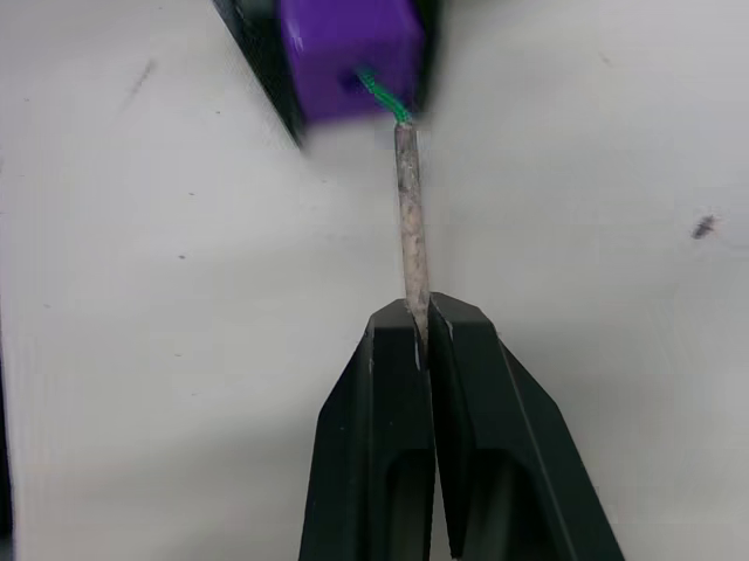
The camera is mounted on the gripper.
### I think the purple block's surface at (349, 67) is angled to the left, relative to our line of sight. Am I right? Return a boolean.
false

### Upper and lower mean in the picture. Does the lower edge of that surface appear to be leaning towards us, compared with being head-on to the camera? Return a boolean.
false

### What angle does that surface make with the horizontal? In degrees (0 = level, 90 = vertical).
88°

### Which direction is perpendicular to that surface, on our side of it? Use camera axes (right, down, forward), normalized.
[0.21, 0.90, -0.37]

